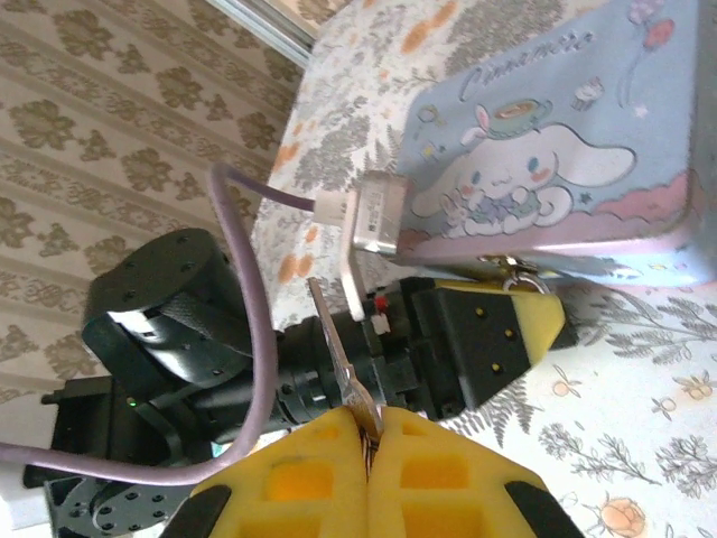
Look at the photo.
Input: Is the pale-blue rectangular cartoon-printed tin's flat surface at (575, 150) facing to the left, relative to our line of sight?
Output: yes
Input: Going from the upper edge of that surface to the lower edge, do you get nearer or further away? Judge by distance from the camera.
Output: nearer
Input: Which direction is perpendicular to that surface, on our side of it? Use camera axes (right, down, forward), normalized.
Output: [-0.75, -0.31, -0.59]
